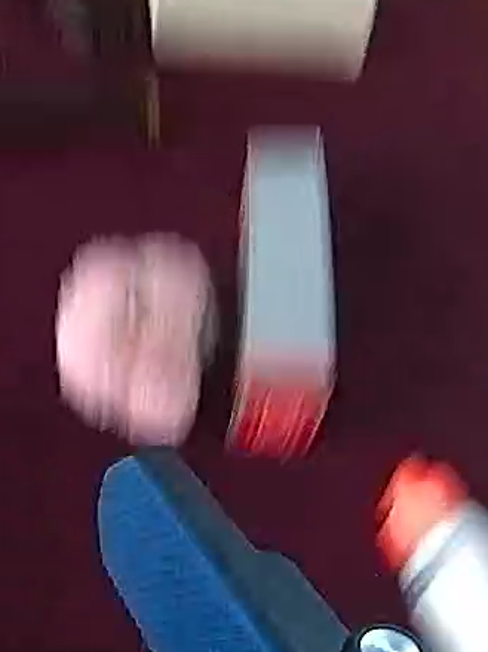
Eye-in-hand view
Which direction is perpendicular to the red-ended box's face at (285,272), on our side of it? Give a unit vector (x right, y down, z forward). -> (0.19, -0.57, -0.80)
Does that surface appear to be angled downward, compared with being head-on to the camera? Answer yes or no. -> no
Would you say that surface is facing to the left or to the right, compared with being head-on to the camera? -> to the right
